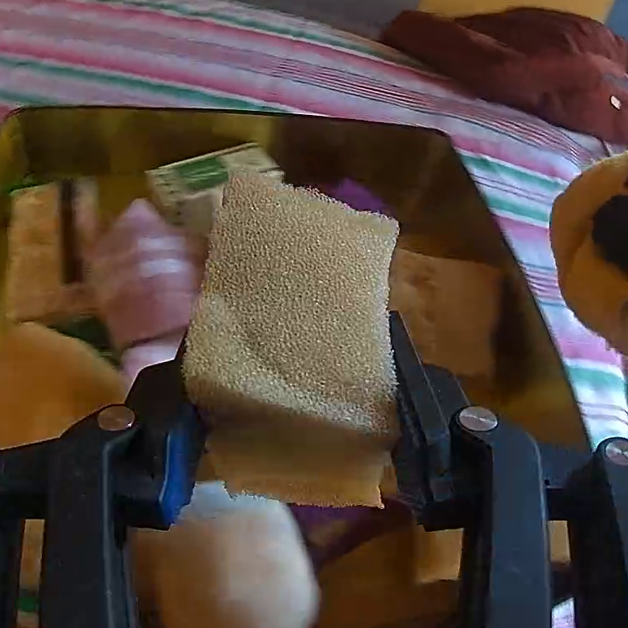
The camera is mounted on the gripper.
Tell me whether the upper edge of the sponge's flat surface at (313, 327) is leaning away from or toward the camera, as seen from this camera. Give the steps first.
Normal (right, down, forward): [0.21, -0.40, -0.89]
Result: Away.

